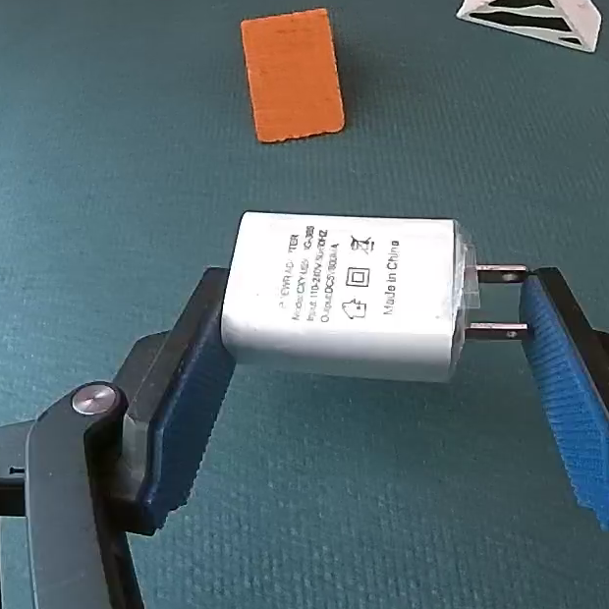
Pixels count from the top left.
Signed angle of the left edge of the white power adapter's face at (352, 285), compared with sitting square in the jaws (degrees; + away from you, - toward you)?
3
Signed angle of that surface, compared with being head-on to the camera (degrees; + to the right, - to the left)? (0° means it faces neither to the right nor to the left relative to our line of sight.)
-6
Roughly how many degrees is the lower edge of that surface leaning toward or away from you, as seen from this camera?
toward me by 24 deg
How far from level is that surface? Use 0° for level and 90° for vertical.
7 deg
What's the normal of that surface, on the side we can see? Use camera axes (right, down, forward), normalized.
(-0.16, -0.38, -0.91)
